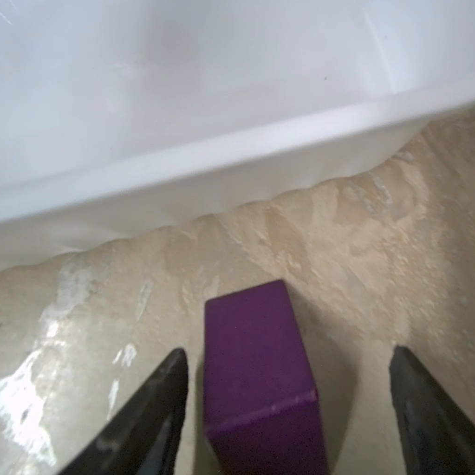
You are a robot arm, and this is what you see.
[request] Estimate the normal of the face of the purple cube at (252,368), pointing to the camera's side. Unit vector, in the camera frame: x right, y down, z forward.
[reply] x=-0.21, y=-0.77, z=-0.60
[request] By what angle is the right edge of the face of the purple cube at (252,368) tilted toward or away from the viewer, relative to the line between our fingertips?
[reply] Toward the viewer by 7°
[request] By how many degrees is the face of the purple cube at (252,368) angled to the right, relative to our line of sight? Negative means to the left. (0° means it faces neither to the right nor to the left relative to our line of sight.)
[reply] -13
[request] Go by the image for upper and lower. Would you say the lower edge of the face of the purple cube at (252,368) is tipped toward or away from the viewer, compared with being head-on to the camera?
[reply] Toward the viewer
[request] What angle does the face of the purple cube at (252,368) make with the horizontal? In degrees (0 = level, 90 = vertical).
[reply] 41°
